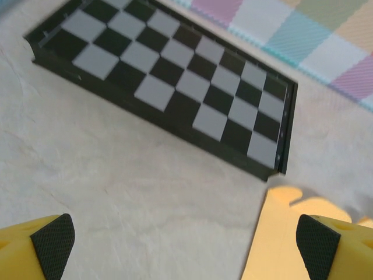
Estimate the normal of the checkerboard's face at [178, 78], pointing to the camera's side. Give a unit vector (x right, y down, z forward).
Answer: x=0.33, y=-0.40, z=-0.86
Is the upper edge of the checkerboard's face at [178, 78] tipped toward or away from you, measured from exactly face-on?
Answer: away
